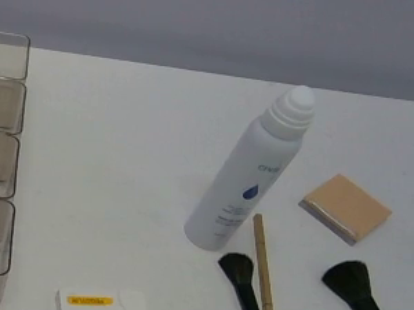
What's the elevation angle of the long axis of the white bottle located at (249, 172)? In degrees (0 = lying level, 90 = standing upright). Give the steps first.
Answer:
Ends: lower (199, 246); upper (307, 86)
Axis, upper to lower (right, down, forward): x=-0.39, y=0.75, z=0.54
Up: x=0.38, y=-0.72, z=-0.58
Result: 87 degrees
